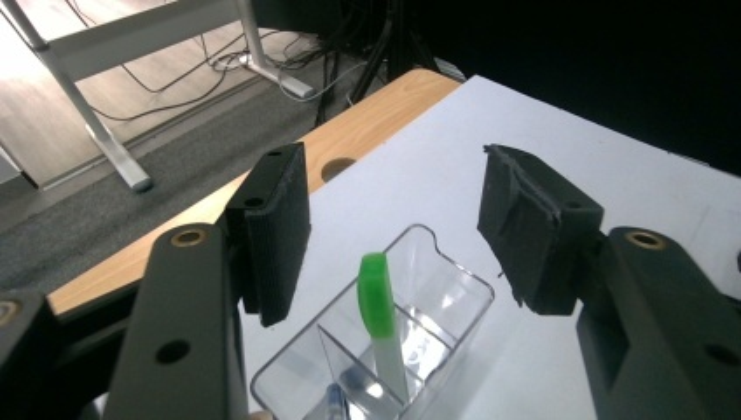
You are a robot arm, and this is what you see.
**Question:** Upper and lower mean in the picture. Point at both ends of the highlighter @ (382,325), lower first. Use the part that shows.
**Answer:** (401,403) and (364,254)

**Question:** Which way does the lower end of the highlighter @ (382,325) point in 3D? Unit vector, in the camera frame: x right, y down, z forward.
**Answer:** (0.20, 0.88, 0.43)

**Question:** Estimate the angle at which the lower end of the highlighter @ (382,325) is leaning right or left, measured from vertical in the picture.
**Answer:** 14 degrees right

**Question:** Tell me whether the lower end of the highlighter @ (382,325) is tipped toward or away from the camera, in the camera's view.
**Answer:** away from the camera

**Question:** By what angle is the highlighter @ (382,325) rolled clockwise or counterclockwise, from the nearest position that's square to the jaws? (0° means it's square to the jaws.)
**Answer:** 12 degrees counterclockwise

